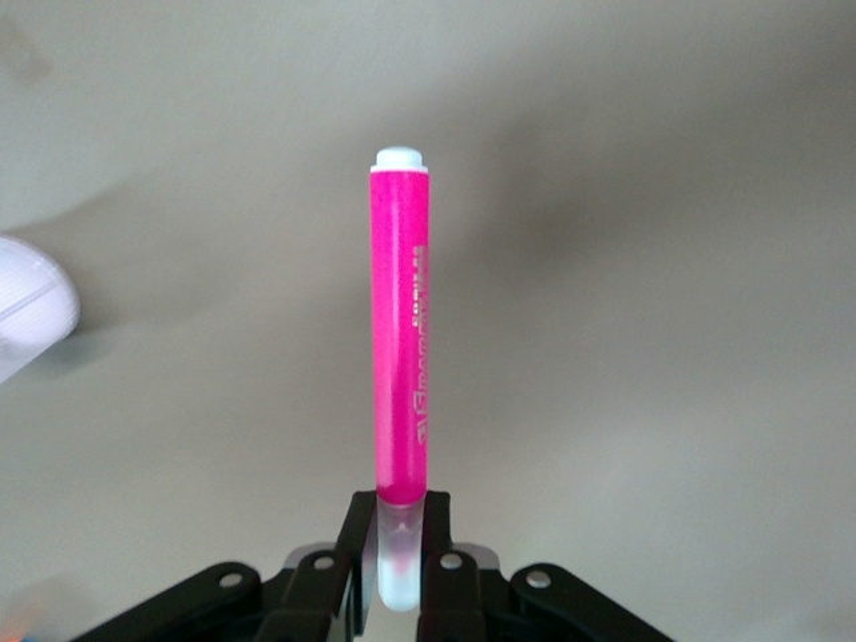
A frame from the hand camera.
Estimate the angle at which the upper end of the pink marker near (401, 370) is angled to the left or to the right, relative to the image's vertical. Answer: 0°.
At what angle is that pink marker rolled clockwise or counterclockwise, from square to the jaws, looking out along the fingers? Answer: 2° CW.
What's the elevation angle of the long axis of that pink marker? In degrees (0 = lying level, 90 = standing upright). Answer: 14°.
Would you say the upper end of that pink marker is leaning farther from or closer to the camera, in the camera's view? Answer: Closer.
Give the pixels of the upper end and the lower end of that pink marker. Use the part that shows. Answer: (400, 147) and (403, 609)
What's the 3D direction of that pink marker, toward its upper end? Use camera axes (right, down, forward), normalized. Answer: x=0.01, y=-0.96, z=-0.27
